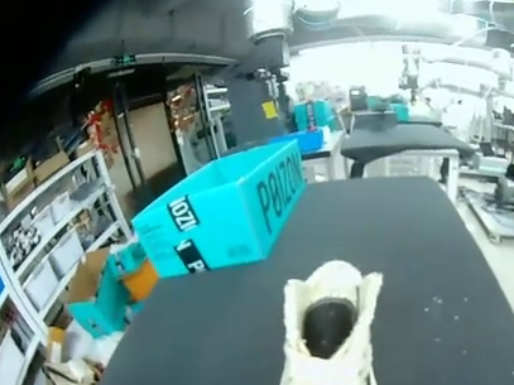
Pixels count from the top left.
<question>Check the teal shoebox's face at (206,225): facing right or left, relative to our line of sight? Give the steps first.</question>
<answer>Normal (right, down, forward): [-0.32, 0.35, -0.88]
Result: Left</answer>
